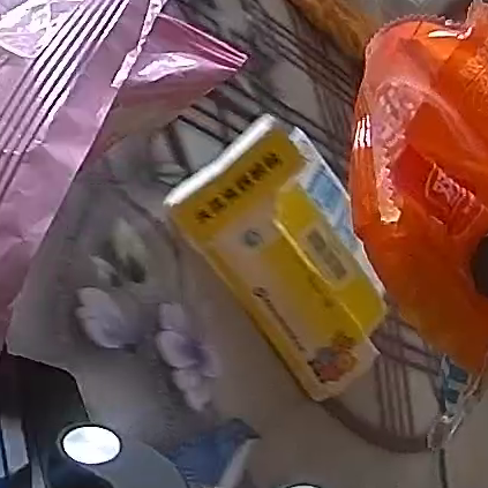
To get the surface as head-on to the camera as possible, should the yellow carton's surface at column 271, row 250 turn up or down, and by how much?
turn it 19 degrees up
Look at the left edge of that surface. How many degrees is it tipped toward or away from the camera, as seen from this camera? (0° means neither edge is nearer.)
4 degrees toward the camera
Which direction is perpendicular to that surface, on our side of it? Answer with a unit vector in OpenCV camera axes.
x=0.03, y=0.32, z=-0.95
